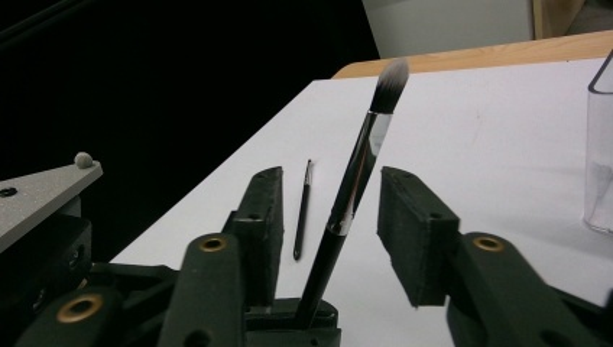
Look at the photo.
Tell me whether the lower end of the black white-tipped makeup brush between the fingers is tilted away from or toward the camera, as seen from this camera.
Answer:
away from the camera
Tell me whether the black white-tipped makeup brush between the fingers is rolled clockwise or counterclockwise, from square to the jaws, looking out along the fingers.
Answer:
clockwise
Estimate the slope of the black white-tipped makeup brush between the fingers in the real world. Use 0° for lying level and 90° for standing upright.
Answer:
49 degrees
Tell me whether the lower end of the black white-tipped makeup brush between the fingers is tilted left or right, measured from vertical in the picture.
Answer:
left
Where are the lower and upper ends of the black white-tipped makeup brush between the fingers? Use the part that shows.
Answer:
[300, 328] and [400, 57]
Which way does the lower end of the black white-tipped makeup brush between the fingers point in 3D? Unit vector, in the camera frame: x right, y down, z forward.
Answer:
x=-0.23, y=0.85, z=0.48
